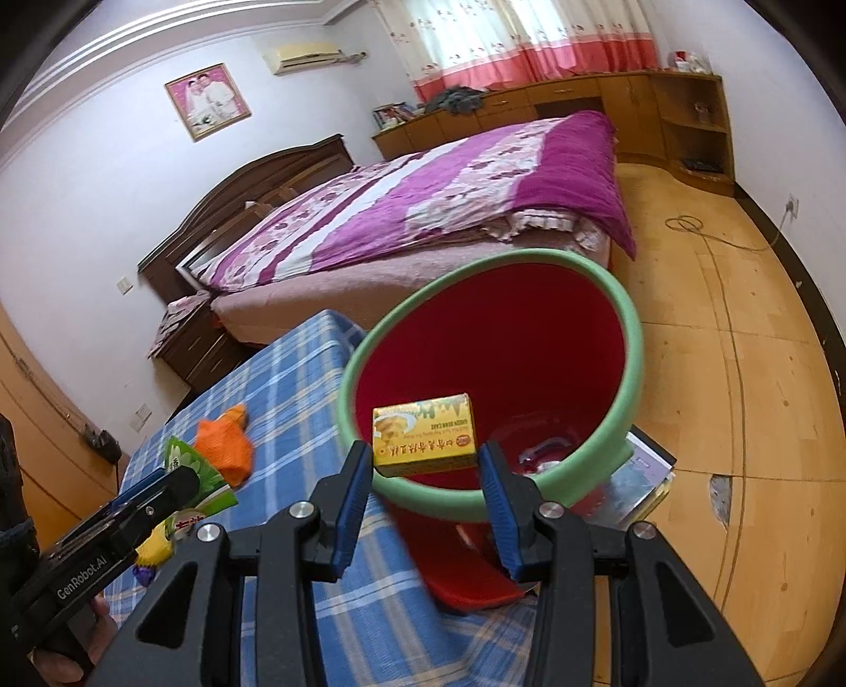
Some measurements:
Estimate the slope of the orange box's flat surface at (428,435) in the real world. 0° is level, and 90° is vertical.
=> 16 degrees.
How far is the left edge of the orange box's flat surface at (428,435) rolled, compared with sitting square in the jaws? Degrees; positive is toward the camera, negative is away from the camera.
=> -12
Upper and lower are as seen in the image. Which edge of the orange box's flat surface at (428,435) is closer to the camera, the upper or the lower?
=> Lower.
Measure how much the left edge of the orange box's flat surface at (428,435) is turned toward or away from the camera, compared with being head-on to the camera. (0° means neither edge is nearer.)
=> Away by 12 degrees.
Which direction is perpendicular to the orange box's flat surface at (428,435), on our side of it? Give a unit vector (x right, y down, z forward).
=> x=-0.21, y=-0.60, z=-0.77
